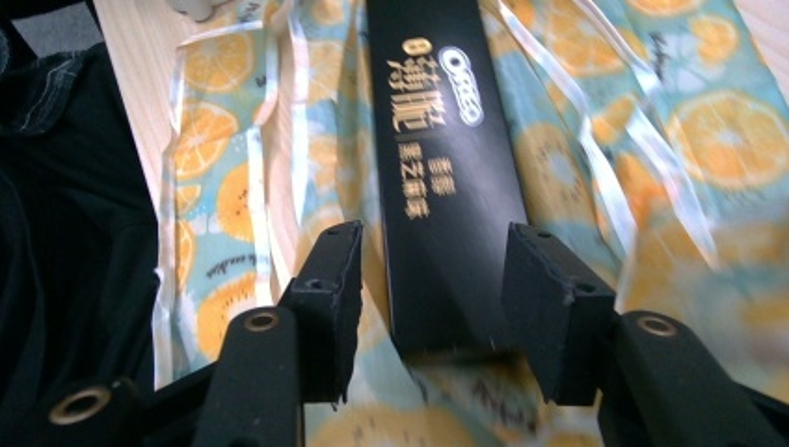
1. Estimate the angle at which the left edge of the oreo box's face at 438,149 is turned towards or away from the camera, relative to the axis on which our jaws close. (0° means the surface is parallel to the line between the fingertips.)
5° away from the camera
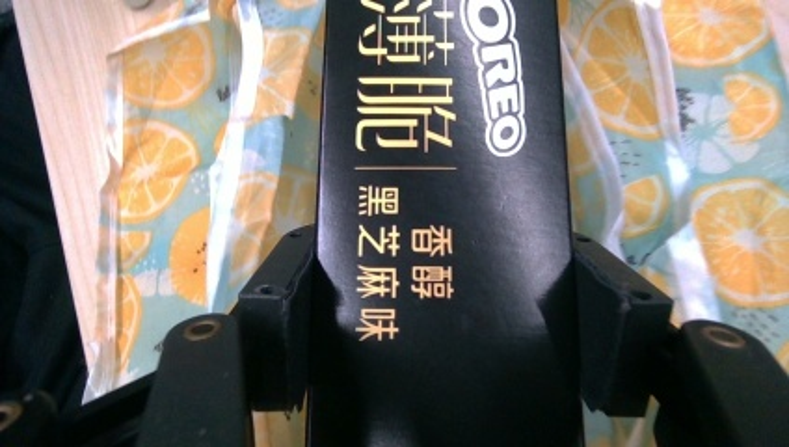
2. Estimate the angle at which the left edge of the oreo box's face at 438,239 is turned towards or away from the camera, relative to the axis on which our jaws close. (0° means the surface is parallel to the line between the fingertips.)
1° away from the camera
